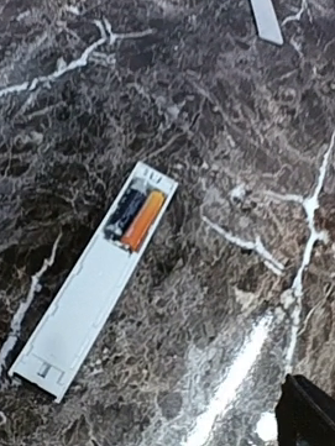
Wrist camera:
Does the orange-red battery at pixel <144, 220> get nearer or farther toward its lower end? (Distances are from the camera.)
Nearer.
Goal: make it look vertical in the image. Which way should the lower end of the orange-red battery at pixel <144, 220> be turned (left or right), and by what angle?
Turn it 31° right.
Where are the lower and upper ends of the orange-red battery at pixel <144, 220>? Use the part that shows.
<127, 247> and <161, 192>
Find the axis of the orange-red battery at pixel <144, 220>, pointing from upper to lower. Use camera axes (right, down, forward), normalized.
x=-0.41, y=0.73, z=-0.55
